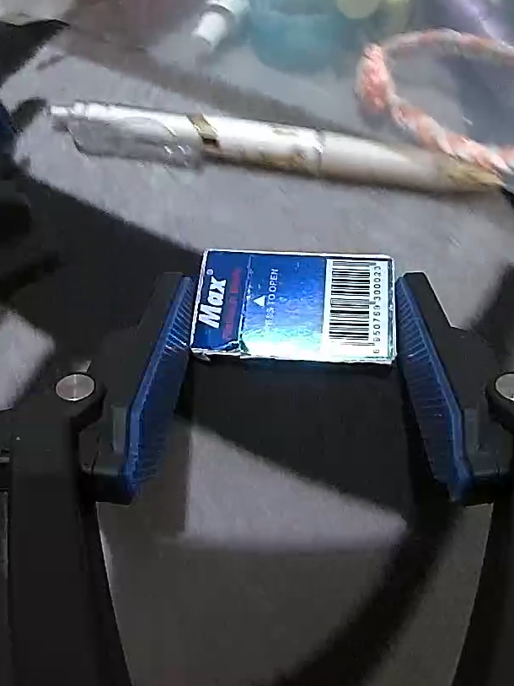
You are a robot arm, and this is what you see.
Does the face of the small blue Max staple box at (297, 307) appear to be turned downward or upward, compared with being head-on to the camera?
Up.

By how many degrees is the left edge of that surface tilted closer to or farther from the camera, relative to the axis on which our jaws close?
Farther by 4 degrees.

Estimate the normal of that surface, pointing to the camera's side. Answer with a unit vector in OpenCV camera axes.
[-0.12, -0.26, -0.96]

